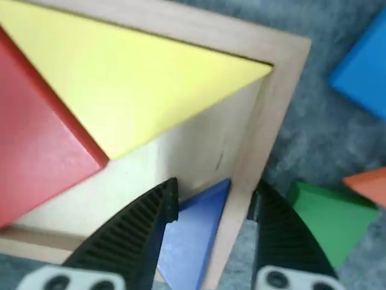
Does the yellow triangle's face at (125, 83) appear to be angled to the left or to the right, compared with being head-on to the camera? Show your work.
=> Normal (right, down, forward): x=-0.07, y=0.38, z=-0.92
Result: Left
